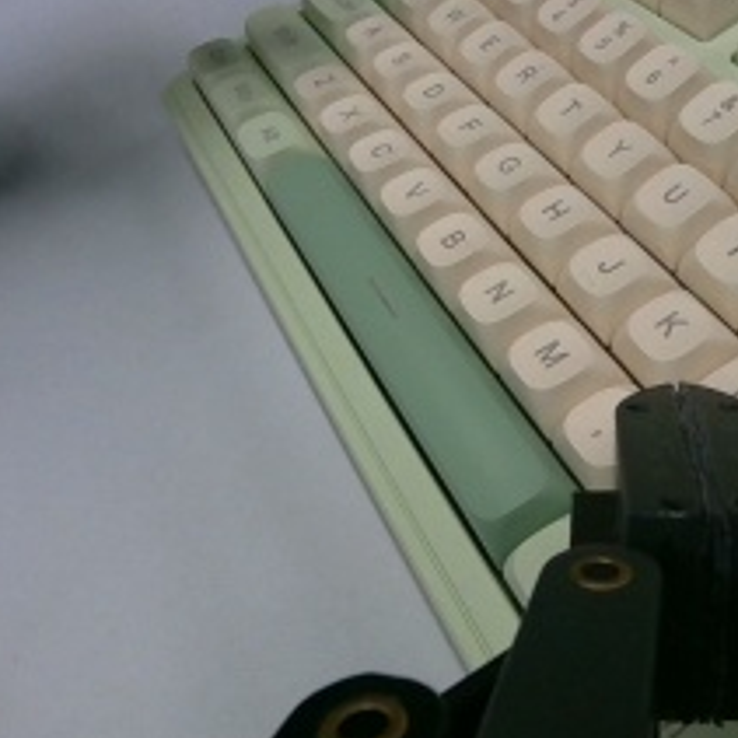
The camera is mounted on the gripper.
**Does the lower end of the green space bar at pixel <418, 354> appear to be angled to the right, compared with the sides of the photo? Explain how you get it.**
Ends: lower <543, 534>; upper <281, 155>
Result: Yes.

